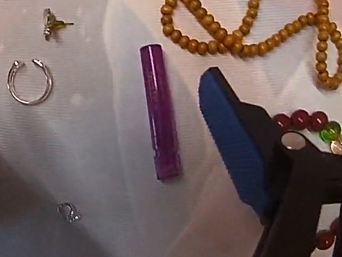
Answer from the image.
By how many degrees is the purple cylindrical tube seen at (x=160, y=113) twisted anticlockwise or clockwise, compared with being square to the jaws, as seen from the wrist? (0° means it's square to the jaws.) 8° anticlockwise
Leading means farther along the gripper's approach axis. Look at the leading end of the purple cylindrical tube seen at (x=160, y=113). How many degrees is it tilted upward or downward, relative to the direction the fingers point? 53° up
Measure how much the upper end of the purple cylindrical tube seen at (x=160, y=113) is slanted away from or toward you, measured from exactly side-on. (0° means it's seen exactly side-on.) 1° toward
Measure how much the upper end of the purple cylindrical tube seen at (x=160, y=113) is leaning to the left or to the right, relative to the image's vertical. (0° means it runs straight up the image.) 8° left
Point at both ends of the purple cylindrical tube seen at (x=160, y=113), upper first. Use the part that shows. (x=150, y=44) and (x=168, y=181)
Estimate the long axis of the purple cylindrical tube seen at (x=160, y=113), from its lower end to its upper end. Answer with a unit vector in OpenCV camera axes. (-0.15, -0.99, -0.06)
